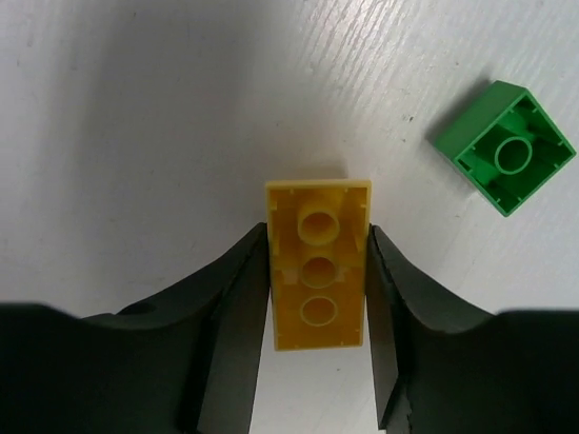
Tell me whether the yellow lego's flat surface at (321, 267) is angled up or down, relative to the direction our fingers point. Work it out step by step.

Normal (right, down, forward): (-0.02, 0.32, -0.95)
Fingers: (0.08, -0.82, 0.57)
Result: up

